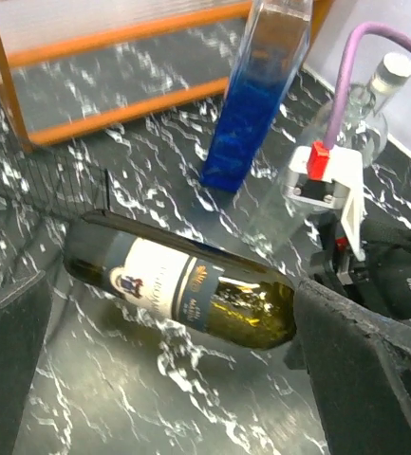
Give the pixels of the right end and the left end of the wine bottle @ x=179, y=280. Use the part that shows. x=297, y=323 and x=65, y=237
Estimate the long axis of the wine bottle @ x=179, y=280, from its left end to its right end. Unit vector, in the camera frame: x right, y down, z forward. (0.93, 0.31, -0.18)
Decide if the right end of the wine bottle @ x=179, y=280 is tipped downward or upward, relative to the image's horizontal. Downward
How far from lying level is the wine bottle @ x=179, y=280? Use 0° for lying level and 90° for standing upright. 11°
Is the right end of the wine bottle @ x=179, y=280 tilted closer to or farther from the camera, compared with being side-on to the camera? Closer to the camera
